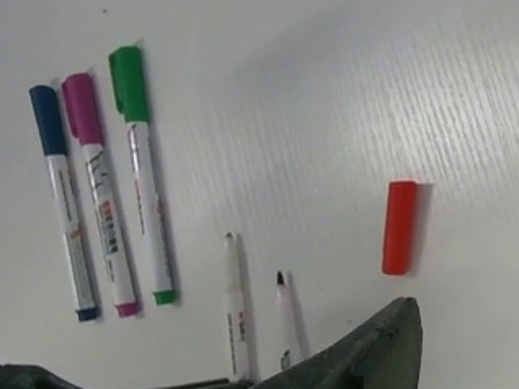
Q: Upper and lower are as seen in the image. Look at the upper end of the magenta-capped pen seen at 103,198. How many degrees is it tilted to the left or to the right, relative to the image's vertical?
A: 13 degrees to the left.
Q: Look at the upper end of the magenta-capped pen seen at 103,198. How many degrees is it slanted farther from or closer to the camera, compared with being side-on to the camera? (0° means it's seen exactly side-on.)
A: 13 degrees farther from the camera.
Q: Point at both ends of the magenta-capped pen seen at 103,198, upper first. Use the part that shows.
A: 75,74 and 129,315
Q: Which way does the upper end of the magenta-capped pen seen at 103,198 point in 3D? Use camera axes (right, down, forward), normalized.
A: x=-0.20, y=-0.96, z=0.18
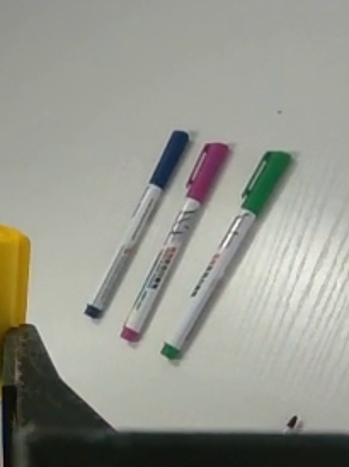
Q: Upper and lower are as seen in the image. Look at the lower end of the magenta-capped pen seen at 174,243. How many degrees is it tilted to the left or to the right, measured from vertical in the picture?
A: 25 degrees to the left.
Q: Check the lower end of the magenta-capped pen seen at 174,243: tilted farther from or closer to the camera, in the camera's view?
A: Closer to the camera.
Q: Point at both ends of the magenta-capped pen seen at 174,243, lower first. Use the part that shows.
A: 128,340 and 221,142
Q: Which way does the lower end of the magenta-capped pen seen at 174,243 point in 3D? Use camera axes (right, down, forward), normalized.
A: x=-0.41, y=0.89, z=-0.19
